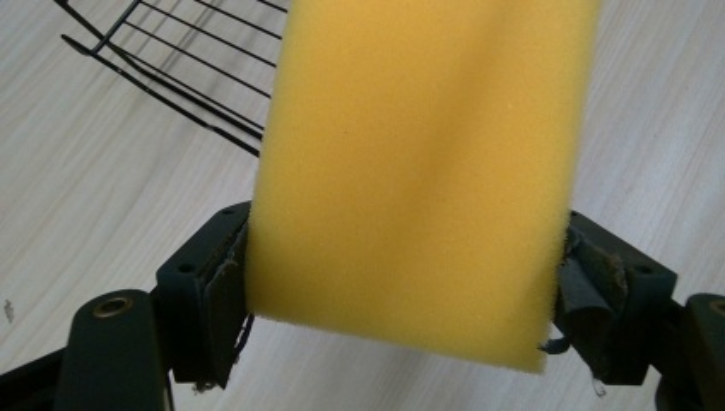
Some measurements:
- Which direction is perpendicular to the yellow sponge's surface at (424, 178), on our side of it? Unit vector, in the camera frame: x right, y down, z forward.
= (-0.12, 0.02, -0.99)
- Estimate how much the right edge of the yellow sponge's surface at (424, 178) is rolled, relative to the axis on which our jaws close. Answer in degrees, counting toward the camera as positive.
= 7
